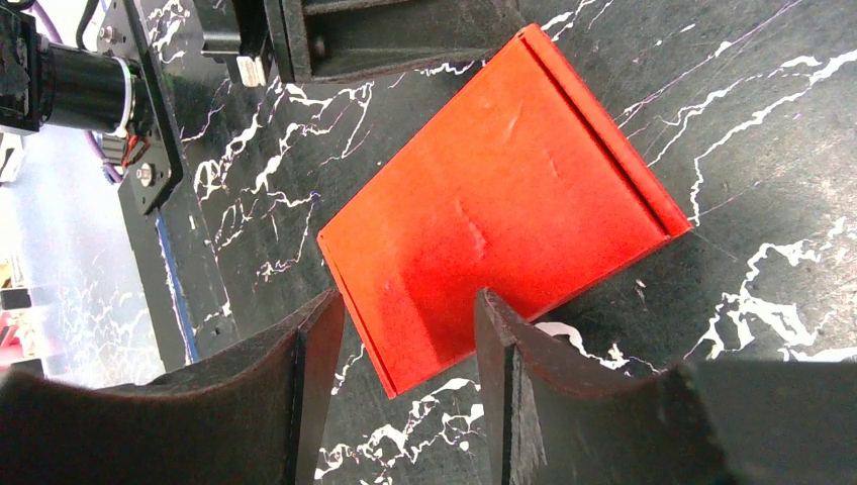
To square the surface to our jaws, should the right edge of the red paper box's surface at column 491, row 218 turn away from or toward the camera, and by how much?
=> Turn it 33° away from the camera
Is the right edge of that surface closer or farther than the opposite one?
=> Closer
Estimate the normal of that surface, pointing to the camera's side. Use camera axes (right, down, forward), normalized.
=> (-0.54, 0.06, -0.84)
